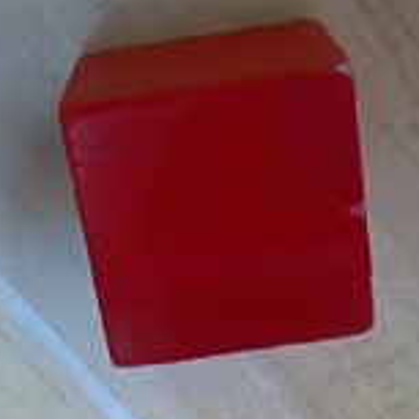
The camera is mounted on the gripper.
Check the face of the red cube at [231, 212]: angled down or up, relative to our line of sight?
down

